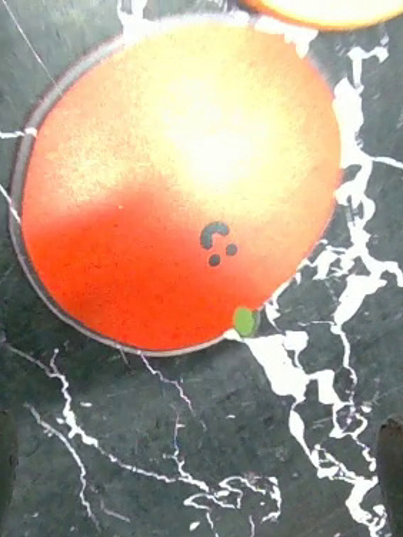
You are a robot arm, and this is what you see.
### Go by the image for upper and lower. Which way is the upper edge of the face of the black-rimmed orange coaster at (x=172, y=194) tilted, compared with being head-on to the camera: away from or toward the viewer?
toward the viewer

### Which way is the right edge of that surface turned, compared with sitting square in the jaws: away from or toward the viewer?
away from the viewer

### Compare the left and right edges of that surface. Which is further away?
the right edge

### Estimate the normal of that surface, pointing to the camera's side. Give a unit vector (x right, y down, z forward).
(0.34, 0.34, -0.88)

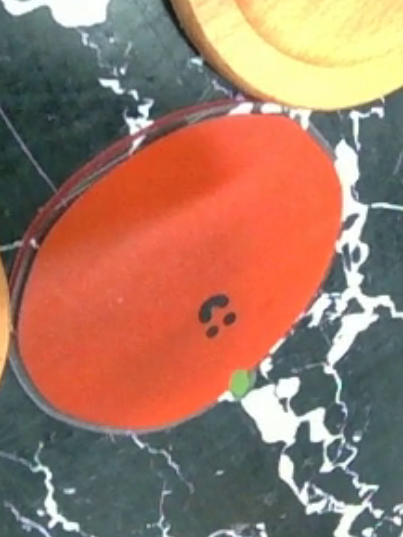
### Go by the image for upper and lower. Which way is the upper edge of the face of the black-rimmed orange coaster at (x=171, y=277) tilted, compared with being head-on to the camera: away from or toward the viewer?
toward the viewer

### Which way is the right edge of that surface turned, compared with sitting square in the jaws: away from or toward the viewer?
away from the viewer

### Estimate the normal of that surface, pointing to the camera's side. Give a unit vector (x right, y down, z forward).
(0.48, 0.49, -0.73)

